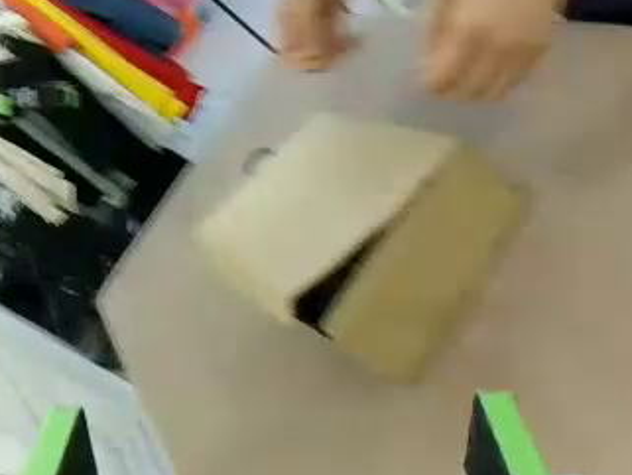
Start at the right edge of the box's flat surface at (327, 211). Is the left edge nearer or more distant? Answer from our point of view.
more distant

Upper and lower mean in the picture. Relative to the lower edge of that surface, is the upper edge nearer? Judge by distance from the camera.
no

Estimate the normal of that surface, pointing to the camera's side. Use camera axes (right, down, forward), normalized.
[-0.62, -0.61, -0.49]

